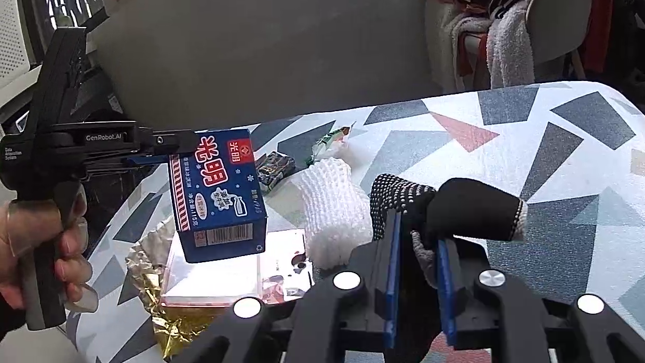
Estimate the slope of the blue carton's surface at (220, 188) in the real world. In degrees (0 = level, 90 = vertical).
53 degrees
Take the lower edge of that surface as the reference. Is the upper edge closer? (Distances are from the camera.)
No
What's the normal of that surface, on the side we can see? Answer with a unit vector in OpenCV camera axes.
x=0.35, y=-0.35, z=-0.87
